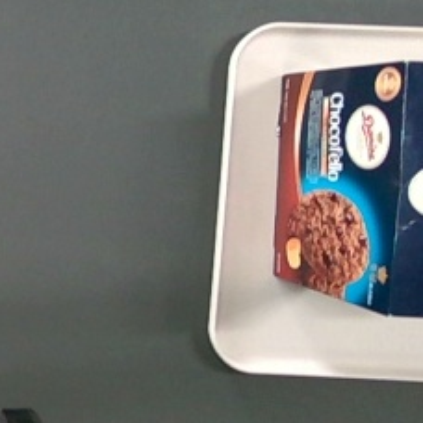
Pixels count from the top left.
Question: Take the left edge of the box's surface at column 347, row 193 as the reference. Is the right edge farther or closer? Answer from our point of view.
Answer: Closer.

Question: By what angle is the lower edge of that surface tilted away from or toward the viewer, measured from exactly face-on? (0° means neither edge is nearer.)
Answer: 2 degrees toward.

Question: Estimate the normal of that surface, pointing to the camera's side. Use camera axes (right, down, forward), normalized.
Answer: x=-0.90, y=-0.01, z=-0.44

